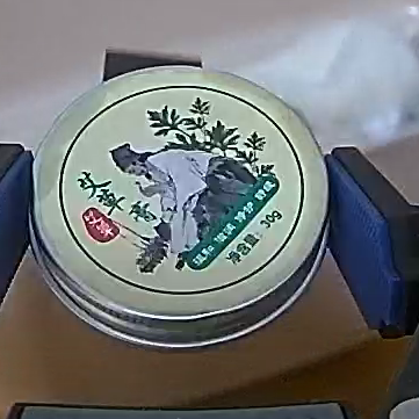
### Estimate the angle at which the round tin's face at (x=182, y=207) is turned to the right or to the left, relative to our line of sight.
0 degrees

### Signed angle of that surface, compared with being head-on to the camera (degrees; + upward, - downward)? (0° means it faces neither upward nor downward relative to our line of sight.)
27

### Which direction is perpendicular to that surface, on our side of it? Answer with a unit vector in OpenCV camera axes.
(0.02, -0.46, -0.89)

